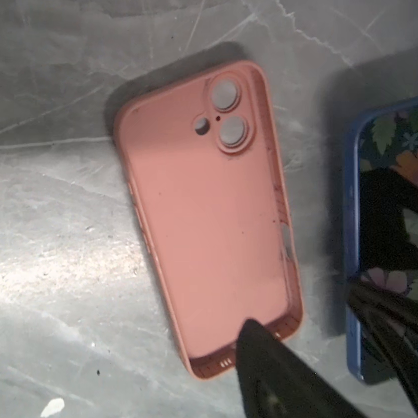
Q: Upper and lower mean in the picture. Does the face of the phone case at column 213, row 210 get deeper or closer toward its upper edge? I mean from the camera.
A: closer
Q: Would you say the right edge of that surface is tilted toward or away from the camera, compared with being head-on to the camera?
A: away from the camera
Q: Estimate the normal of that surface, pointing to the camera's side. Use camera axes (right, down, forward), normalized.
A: (0.54, 0.33, -0.78)
